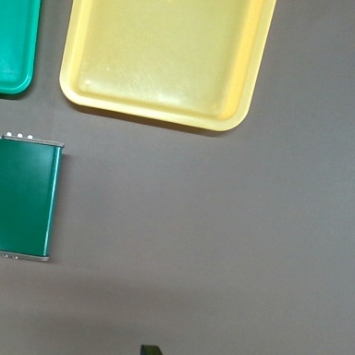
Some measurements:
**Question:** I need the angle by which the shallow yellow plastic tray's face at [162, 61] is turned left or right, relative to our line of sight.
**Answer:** Right by 11°.

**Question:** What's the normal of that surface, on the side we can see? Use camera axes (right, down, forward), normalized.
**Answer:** [0.23, -0.01, -0.97]

